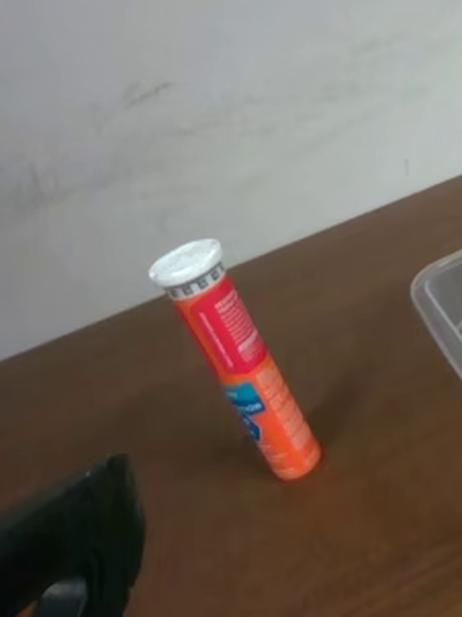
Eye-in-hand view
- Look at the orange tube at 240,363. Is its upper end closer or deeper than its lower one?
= Closer
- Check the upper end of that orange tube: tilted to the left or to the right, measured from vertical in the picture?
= Left
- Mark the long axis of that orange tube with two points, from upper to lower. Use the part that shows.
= 174,251 and 306,473
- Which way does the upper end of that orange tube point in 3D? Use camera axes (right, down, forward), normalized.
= (-0.43, -0.78, -0.46)
